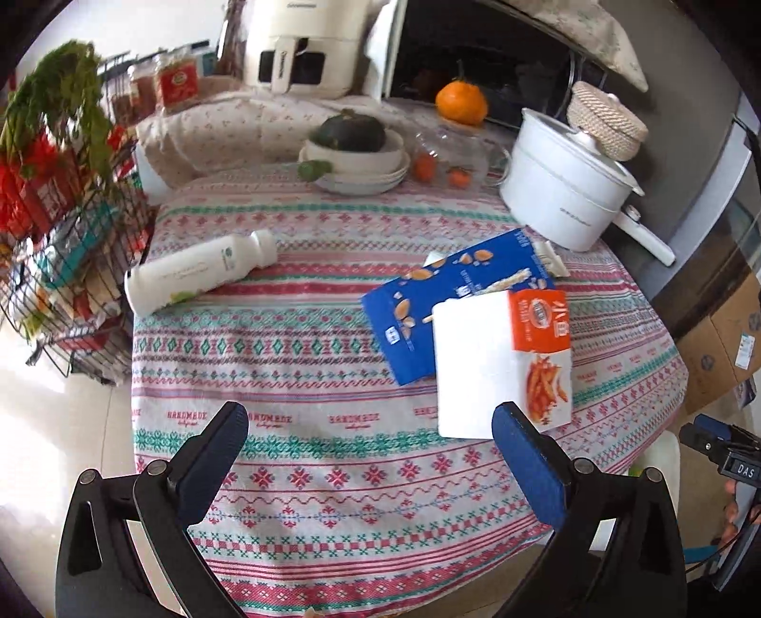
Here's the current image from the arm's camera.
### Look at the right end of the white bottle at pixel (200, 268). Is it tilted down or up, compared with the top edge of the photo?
up

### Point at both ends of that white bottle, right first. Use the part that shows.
(275, 242) and (128, 299)

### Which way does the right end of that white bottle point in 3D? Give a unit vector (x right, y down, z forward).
x=0.78, y=-0.35, z=0.52

